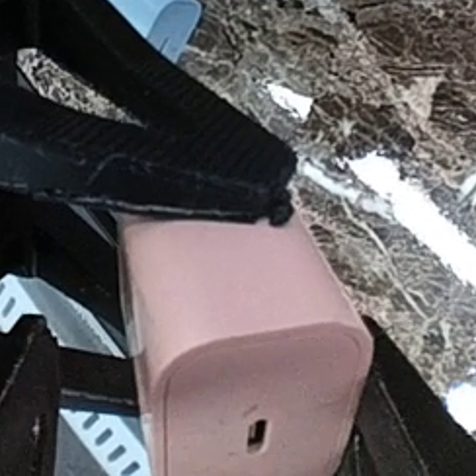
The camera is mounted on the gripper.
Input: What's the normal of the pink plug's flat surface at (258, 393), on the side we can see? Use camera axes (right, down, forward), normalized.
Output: [0.25, 0.60, -0.76]
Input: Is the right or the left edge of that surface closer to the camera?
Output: Left
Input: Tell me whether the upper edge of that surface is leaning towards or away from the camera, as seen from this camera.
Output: Towards
